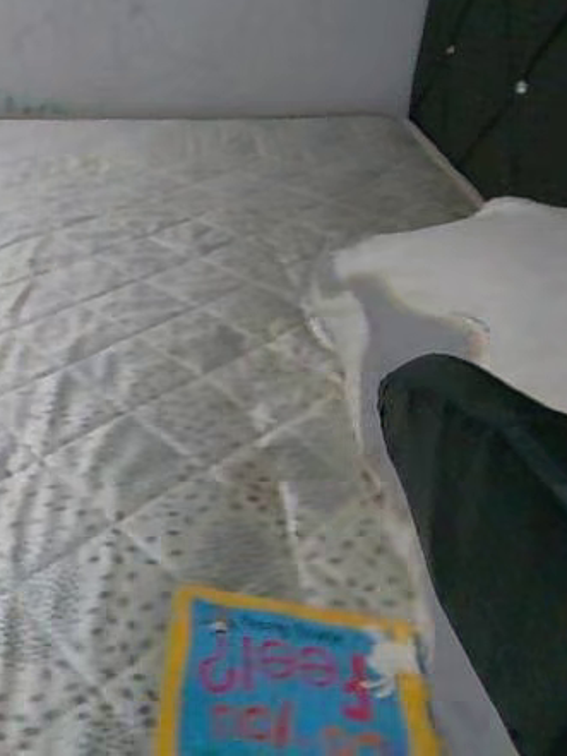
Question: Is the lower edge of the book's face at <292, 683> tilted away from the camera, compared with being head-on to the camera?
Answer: No.

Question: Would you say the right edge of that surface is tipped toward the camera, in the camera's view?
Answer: No.

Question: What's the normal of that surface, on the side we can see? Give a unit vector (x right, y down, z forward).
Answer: (0.15, -0.80, -0.58)

